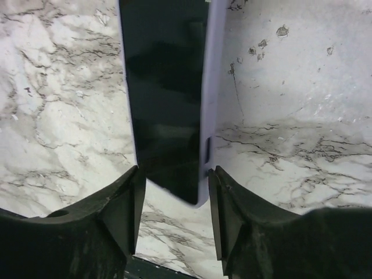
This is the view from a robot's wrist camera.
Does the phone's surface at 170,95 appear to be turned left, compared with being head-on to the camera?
yes
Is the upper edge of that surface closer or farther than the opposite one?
closer
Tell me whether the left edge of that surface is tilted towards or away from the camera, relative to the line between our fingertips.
away from the camera
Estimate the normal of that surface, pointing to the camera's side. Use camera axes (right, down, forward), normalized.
[-0.51, 0.37, -0.78]
